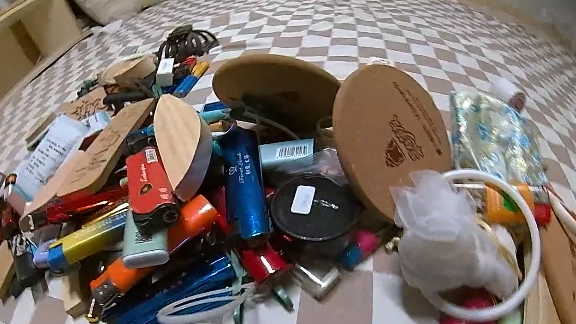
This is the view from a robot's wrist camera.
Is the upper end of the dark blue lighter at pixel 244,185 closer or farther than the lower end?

Farther

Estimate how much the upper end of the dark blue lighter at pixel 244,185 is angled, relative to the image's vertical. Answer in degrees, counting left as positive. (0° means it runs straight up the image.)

7

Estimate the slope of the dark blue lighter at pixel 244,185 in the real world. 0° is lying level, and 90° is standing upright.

4°

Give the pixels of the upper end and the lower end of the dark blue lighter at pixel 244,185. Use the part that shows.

236,125 and 251,245

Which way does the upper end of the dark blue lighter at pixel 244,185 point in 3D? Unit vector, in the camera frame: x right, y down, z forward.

x=-0.18, y=-0.68, z=0.71

